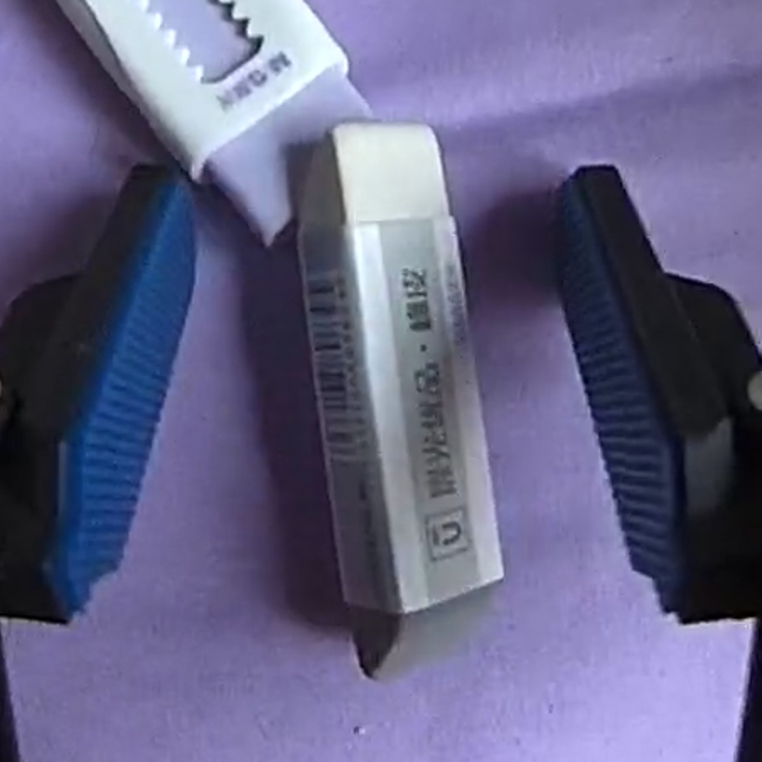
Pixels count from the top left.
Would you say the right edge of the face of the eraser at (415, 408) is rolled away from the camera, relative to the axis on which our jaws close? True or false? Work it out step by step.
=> Normal (right, down, forward): x=0.53, y=0.01, z=-0.85
Line between the fingertips: x=1.00, y=0.00, z=0.01
Result: true
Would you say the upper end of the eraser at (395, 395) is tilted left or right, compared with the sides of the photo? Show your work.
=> Ends: upper (357, 120); lower (436, 667)
Result: left
